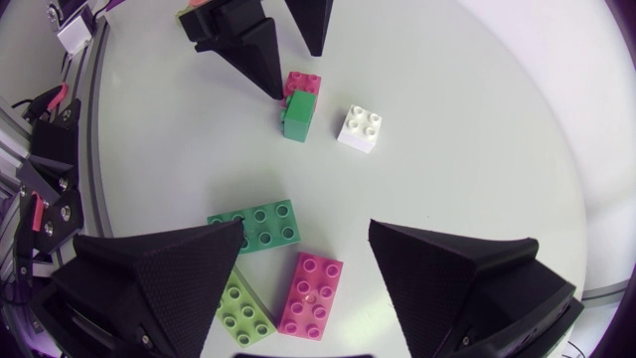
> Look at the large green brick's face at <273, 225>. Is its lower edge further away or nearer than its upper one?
Nearer.
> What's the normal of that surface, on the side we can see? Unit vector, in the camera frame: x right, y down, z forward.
x=0.16, y=-0.35, z=-0.93
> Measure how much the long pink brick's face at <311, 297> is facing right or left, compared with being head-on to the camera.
Right by 8°.
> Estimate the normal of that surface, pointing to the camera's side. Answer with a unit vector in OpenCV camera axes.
x=0.15, y=-0.29, z=-0.94
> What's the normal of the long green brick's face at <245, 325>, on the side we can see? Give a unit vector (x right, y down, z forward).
x=0.21, y=-0.33, z=-0.92
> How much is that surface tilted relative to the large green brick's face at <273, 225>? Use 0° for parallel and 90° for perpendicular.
3°.
